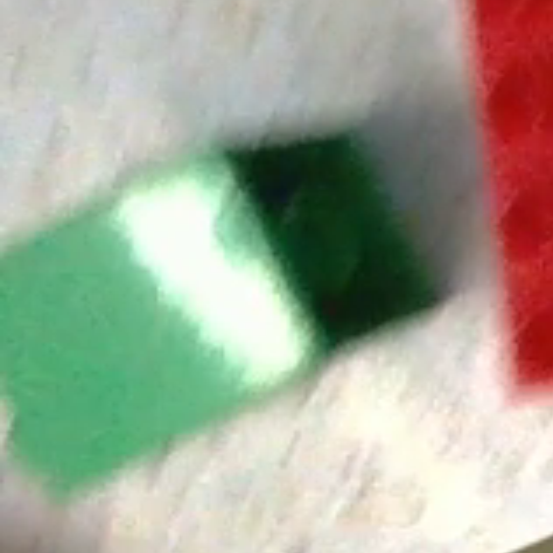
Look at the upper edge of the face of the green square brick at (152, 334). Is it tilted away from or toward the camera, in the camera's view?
toward
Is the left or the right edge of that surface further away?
left
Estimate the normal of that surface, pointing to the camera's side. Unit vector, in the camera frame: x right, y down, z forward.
x=-0.52, y=0.16, z=-0.84
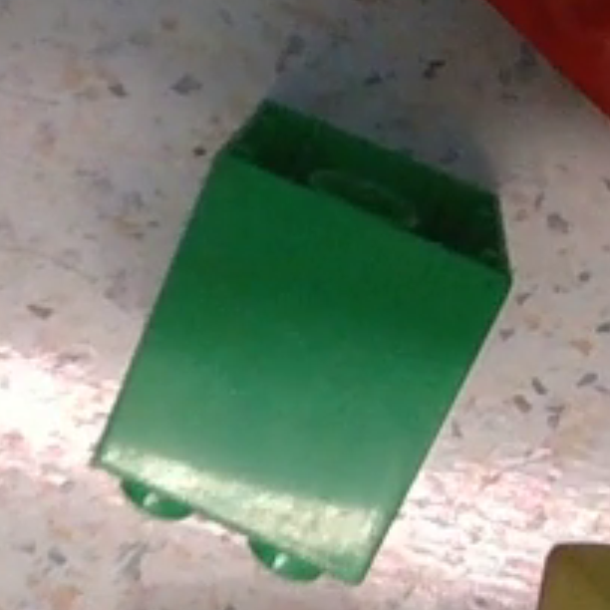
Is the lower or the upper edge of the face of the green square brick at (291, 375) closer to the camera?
upper
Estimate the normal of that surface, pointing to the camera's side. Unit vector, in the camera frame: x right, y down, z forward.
x=-0.13, y=0.32, z=-0.94
